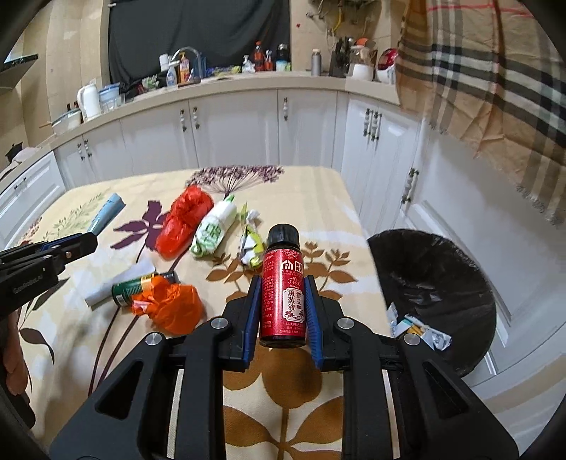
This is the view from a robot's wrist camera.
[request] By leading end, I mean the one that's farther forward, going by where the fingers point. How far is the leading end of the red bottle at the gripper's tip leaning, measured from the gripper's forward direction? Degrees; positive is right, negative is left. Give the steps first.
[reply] Ends: upper column 283, row 223; lower column 284, row 348
Axis, lower to upper (right, down, forward): [0.00, -0.76, 0.65]
Fingers: [0.00, -0.26, 0.96]
Result: -1
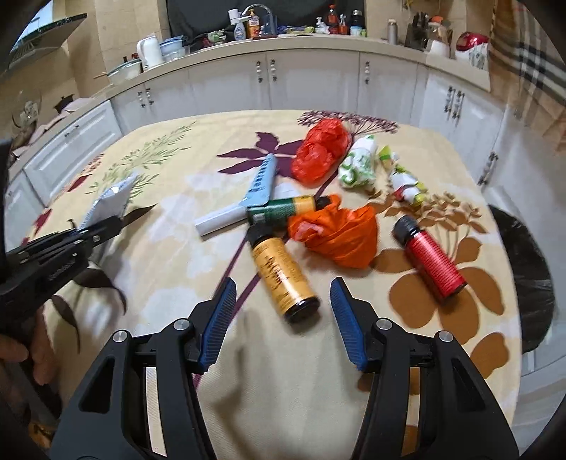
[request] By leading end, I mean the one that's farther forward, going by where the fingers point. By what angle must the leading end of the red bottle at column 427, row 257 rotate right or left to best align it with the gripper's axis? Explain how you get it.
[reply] Ends: upper column 397, row 220; lower column 454, row 296
Axis, lower to upper (right, down, forward): [-0.29, -0.68, 0.68]
Fingers: [0.00, -0.26, 0.96]
Result: turn it 19° right
